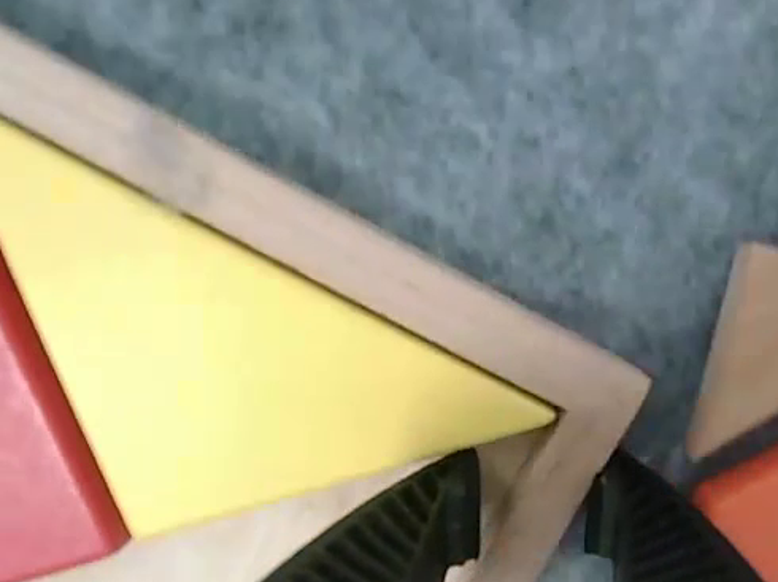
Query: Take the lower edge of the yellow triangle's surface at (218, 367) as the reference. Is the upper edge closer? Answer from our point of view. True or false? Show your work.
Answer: Normal (right, down, forward): (-0.13, 0.20, -0.97)
Result: true
